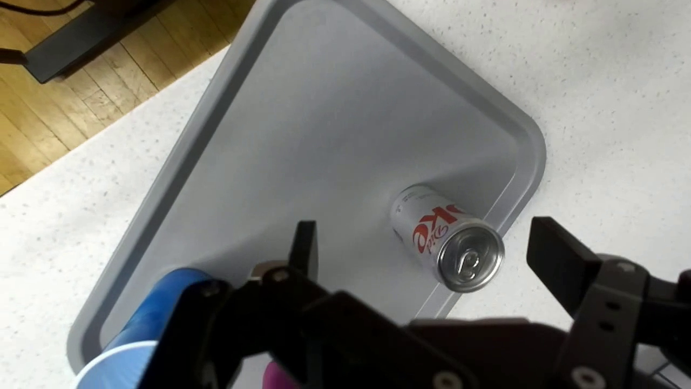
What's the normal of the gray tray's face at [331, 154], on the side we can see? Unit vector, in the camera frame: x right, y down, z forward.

x=0.21, y=0.30, z=-0.93

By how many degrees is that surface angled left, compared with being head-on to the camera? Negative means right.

-11

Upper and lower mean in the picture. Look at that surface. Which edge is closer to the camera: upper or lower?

the upper edge

